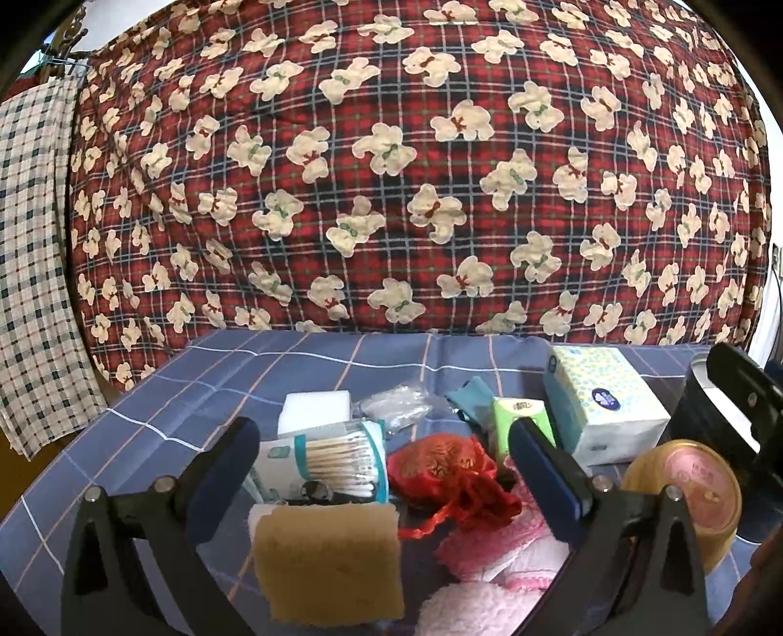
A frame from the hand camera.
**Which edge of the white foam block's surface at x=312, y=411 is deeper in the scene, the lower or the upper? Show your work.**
Normal (right, down, forward): x=-0.03, y=-0.90, z=-0.43
Result: The upper edge.

